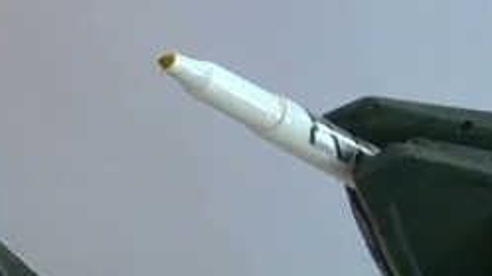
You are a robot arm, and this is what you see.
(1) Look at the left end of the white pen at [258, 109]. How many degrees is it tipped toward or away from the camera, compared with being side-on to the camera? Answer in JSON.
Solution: {"direction": "toward", "degrees": 39}
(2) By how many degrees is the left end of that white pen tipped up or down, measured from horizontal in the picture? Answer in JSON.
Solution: {"direction": "up", "degrees": 29}
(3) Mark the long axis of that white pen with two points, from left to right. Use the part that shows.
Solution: [162, 56] and [364, 168]
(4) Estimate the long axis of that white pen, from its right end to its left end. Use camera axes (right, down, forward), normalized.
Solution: [-0.68, -0.40, -0.62]
